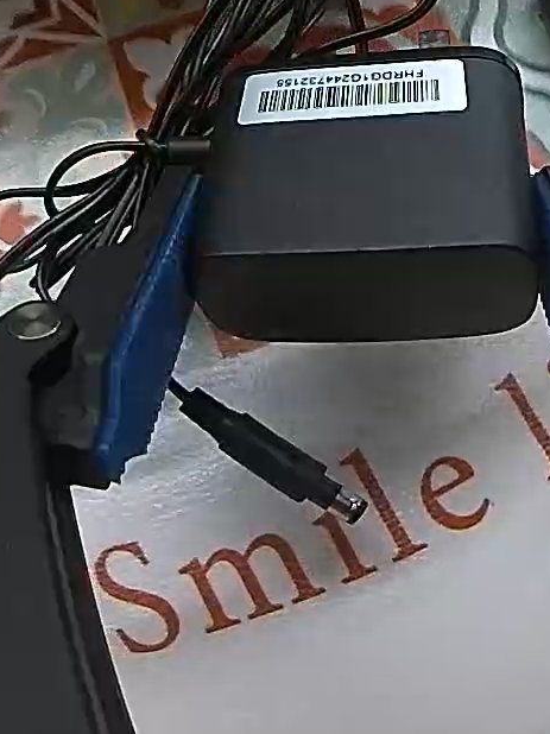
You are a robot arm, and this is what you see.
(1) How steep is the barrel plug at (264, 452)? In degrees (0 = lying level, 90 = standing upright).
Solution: 3 deg
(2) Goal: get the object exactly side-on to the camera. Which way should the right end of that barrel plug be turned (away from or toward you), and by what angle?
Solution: turn it 6 deg away from me
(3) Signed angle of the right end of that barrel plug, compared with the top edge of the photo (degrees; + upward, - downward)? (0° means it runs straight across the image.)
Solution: -35
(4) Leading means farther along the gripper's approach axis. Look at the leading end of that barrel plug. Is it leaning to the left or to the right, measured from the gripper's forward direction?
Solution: to the left
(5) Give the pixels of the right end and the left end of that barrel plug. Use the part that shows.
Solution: (362, 515) and (170, 383)
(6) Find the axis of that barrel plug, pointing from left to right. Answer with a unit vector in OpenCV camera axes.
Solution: x=0.80, y=0.58, z=-0.15
